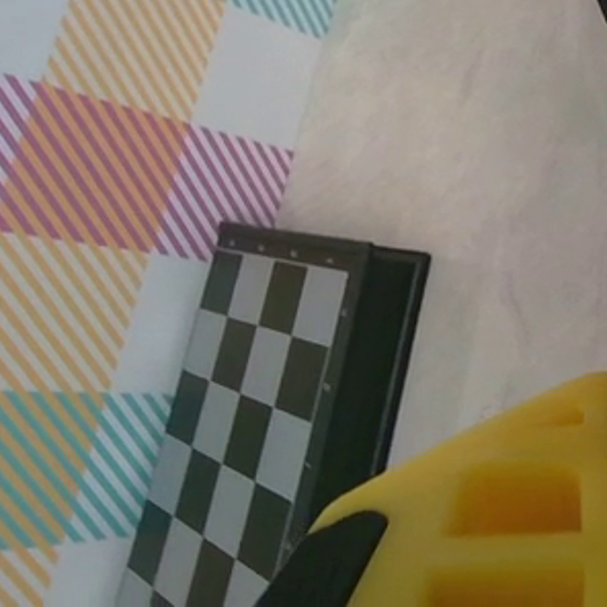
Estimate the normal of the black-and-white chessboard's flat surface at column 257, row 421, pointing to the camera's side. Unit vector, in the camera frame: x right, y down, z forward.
(-0.84, -0.14, -0.52)

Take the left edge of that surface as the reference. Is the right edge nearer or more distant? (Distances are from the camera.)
nearer

